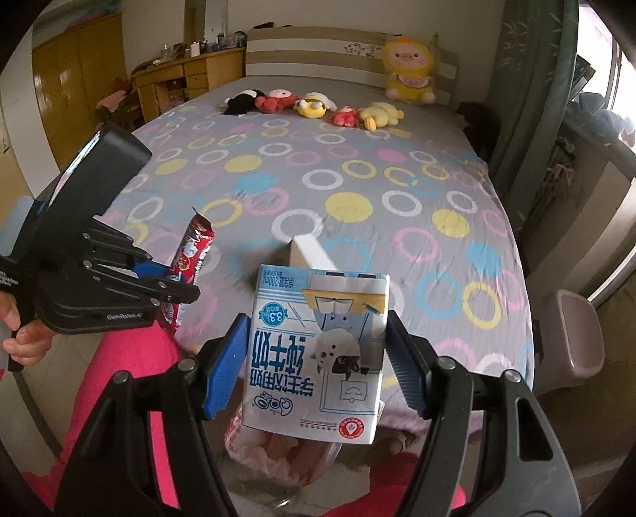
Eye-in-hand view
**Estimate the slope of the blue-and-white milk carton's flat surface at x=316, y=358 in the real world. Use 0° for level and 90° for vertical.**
23 degrees

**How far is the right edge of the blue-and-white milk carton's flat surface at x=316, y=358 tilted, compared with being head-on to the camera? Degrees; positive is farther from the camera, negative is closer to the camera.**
-5

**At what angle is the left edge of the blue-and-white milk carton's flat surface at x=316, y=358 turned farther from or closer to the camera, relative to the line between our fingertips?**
5 degrees farther from the camera

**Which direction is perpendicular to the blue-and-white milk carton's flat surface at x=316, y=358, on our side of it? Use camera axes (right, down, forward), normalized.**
x=-0.08, y=-0.29, z=-0.95

